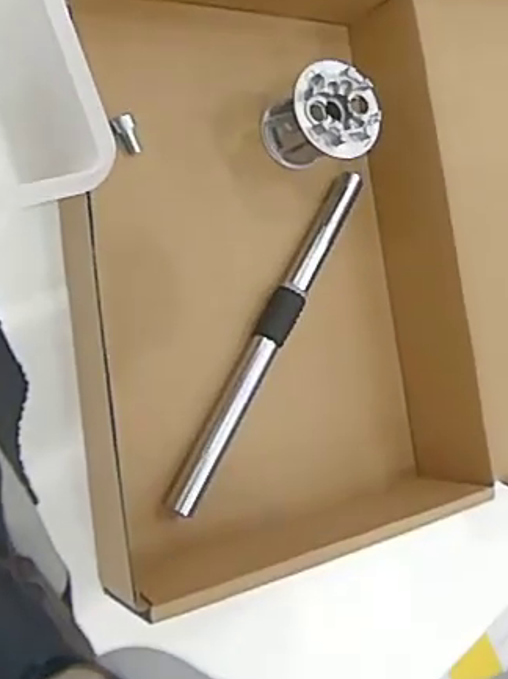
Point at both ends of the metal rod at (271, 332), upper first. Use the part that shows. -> (356, 170) and (175, 514)
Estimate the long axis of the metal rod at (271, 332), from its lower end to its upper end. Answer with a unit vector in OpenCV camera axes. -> [0.46, -0.86, 0.21]
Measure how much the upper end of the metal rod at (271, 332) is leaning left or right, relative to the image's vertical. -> 28 degrees right.
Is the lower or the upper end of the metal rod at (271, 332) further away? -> Upper.
